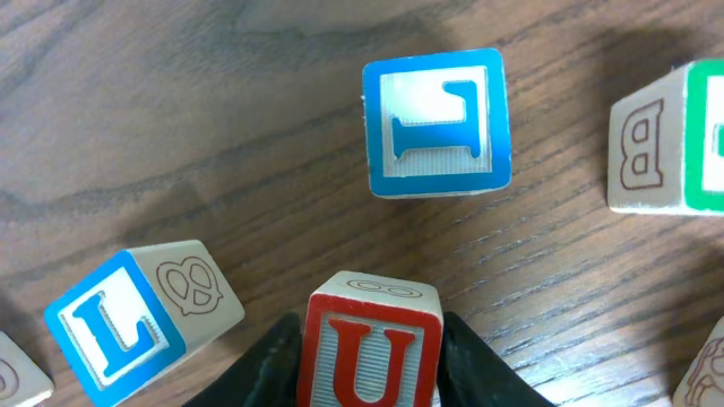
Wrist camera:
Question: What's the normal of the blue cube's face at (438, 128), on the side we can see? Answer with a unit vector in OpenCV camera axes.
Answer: (-0.14, -0.01, -0.99)

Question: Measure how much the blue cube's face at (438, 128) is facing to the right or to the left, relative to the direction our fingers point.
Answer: to the left by 9 degrees

